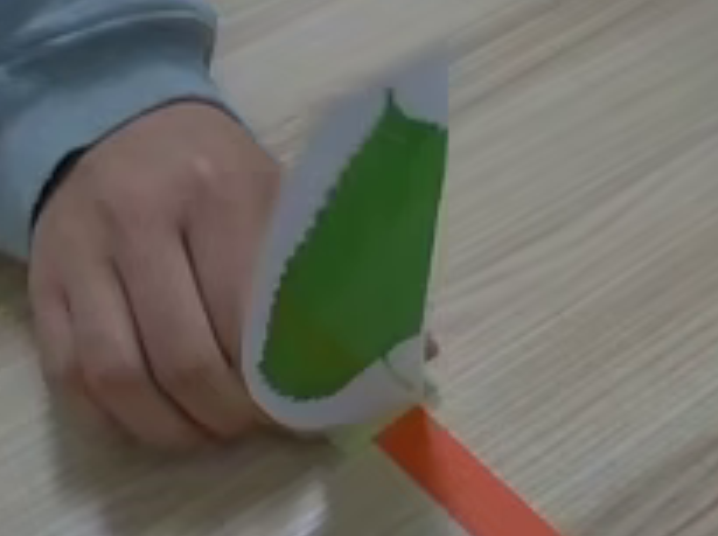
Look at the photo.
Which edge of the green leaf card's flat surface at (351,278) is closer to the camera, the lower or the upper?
upper
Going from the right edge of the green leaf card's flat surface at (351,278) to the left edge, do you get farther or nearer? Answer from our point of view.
nearer
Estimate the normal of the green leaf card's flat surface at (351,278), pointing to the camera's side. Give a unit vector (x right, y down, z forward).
x=0.60, y=0.53, z=-0.60
